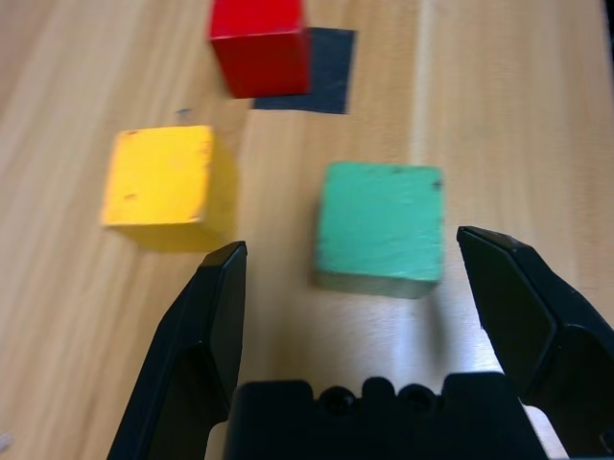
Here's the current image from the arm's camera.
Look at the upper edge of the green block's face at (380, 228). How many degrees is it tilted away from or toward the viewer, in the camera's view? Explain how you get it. Normal (right, down, forward): x=-0.09, y=-0.29, z=-0.95
Result: Away by 17 degrees
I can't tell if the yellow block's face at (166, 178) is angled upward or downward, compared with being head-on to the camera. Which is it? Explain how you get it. Normal (right, down, forward): x=-0.08, y=-0.30, z=-0.95
Result: Up
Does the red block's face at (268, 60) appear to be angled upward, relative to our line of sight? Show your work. Normal (right, down, forward): x=0.01, y=0.94, z=-0.33
Result: No
